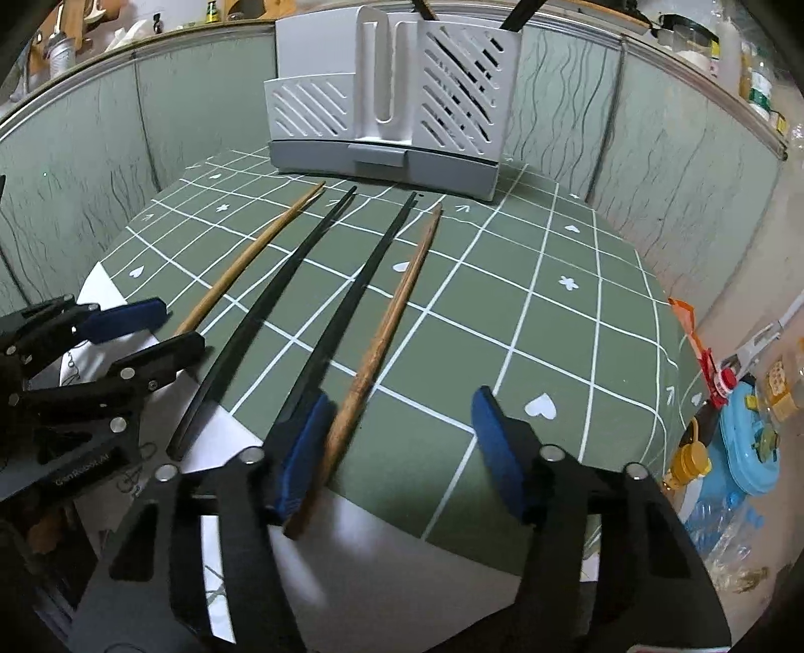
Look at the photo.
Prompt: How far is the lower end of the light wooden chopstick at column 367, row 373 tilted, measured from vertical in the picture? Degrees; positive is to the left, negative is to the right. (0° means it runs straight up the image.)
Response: 24

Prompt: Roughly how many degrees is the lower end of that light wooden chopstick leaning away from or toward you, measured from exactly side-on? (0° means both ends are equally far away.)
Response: toward me by 43°

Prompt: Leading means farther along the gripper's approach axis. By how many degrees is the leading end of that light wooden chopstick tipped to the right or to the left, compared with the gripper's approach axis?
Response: to the right by 21°

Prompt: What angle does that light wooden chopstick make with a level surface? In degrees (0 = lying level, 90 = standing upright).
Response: 1°

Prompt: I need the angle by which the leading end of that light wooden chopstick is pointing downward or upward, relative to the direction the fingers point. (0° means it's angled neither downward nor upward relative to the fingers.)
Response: upward by 33°

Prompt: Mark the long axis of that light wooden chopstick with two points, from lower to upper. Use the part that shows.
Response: column 294, row 539 and column 442, row 205

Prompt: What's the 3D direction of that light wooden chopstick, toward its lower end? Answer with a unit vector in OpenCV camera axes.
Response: x=-0.29, y=0.72, z=-0.63

